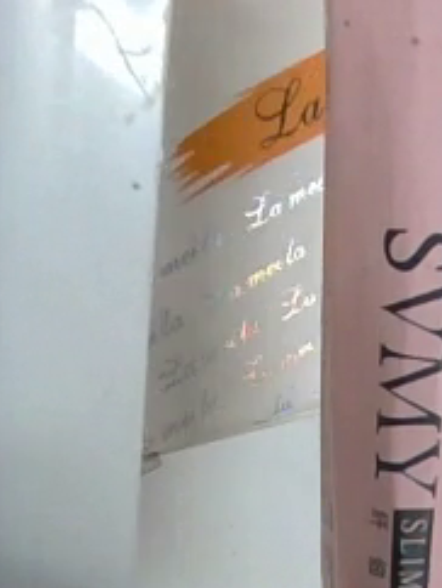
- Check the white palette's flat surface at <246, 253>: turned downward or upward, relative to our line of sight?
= downward
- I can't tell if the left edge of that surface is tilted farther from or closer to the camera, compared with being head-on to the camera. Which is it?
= closer to the camera
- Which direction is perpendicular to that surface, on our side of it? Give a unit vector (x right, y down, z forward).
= [0.44, 0.26, -0.86]
